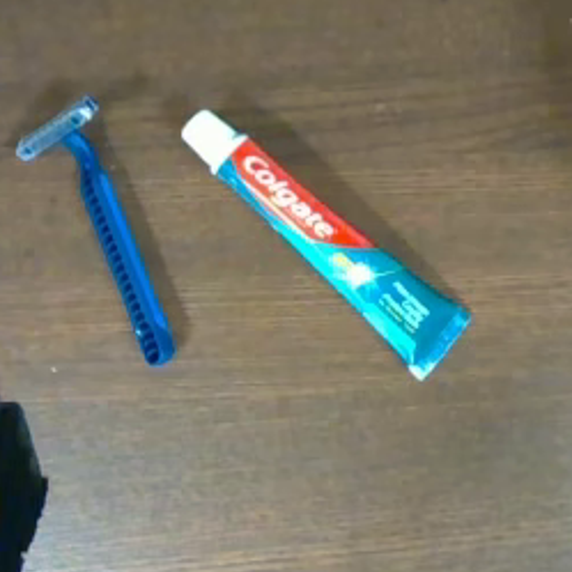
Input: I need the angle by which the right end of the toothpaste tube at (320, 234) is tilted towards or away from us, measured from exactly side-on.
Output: away from us by 1°
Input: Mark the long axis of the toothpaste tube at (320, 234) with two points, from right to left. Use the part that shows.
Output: (448, 348) and (191, 119)
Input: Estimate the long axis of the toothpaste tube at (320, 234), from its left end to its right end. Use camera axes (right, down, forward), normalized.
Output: [0.75, 0.66, 0.02]
